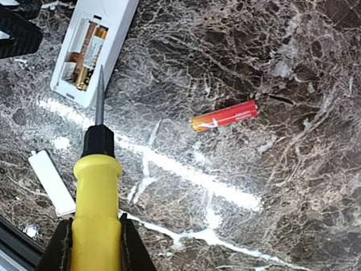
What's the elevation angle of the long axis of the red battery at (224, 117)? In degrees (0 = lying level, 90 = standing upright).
1°.
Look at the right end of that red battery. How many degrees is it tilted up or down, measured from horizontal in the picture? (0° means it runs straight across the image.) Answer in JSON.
{"direction": "up", "degrees": 16}
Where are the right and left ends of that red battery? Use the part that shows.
(257, 107) and (192, 125)
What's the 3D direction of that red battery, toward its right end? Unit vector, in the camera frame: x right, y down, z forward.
(0.95, -0.22, -0.20)
